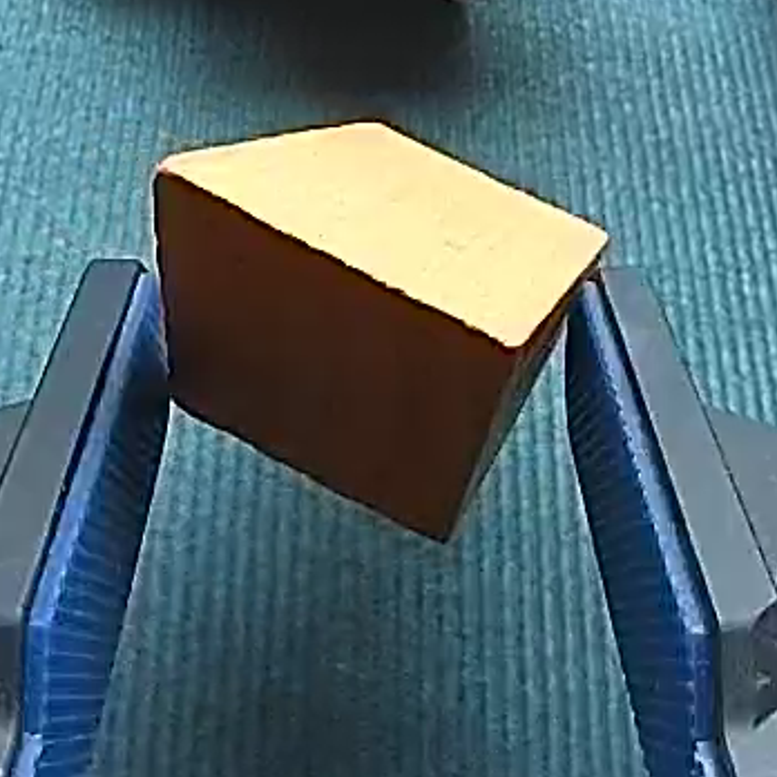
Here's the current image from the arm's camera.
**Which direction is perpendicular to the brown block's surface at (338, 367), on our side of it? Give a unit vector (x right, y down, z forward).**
(-0.44, 0.72, -0.54)

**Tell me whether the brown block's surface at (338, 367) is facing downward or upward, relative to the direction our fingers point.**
Down.

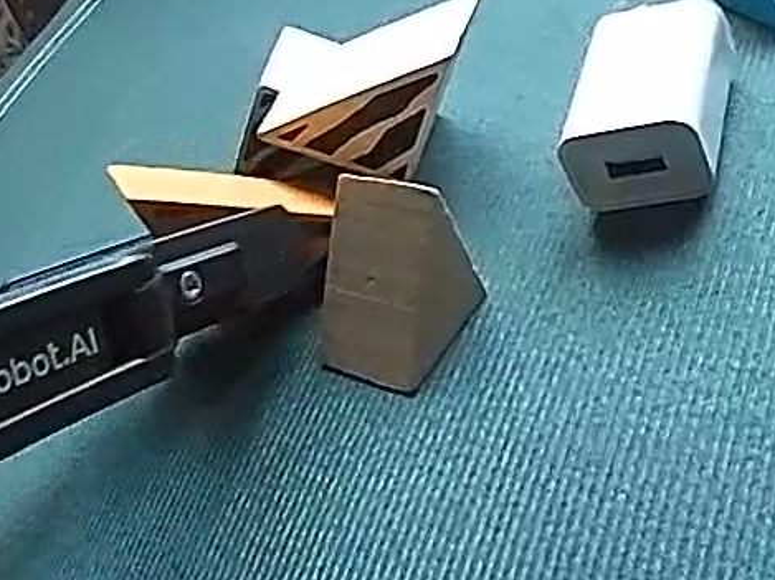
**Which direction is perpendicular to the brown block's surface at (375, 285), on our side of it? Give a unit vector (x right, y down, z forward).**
(-0.64, 0.02, -0.77)

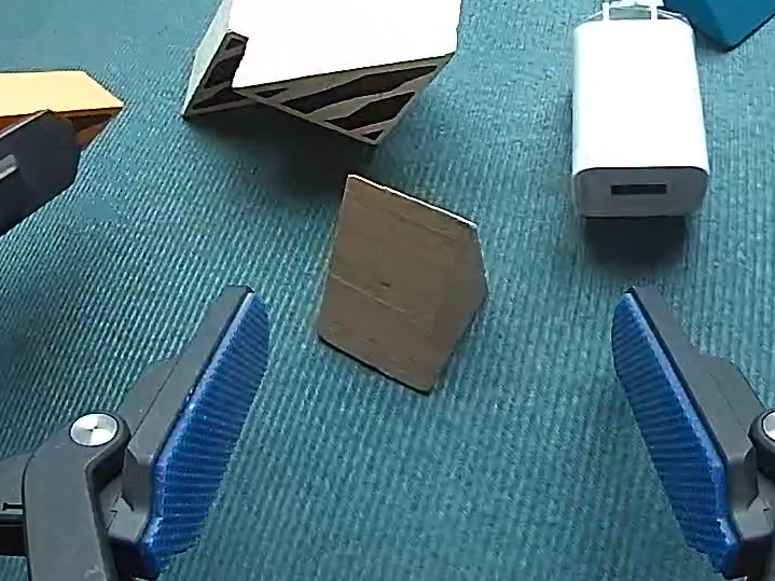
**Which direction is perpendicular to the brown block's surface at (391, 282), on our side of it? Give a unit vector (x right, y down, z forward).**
(-0.41, 0.30, -0.86)

